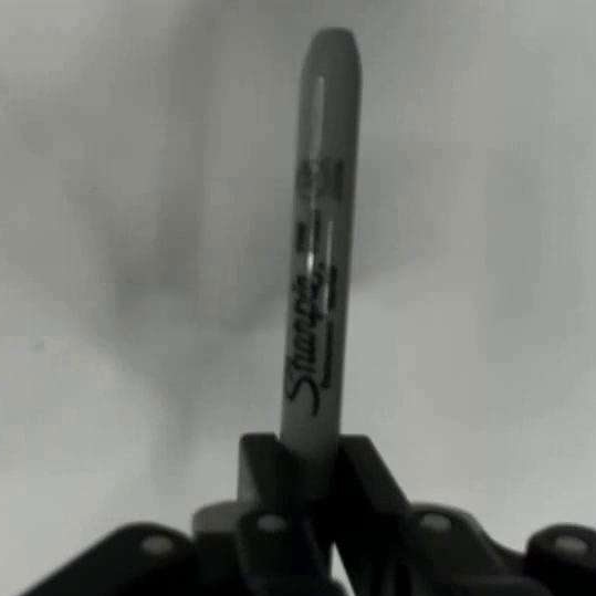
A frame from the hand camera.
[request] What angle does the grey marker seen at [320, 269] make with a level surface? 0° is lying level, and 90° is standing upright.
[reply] 16 degrees
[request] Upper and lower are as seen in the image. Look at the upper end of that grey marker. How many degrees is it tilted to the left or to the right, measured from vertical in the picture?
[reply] Right by 4 degrees
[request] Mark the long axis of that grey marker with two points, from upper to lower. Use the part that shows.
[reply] [337, 28] and [305, 489]
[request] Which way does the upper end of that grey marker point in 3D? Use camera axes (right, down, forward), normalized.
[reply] x=0.05, y=-1.00, z=-0.01
